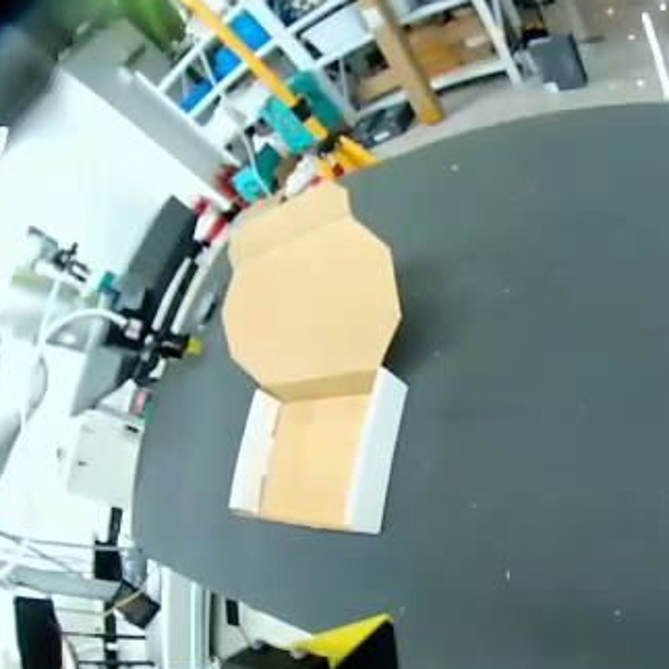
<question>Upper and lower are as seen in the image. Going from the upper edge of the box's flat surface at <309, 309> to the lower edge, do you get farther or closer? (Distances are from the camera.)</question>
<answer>Farther</answer>
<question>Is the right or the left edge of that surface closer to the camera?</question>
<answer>Right</answer>
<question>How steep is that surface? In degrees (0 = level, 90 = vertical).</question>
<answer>43°</answer>
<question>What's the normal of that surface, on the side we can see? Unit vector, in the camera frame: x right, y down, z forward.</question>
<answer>(-0.66, 0.23, -0.72)</answer>
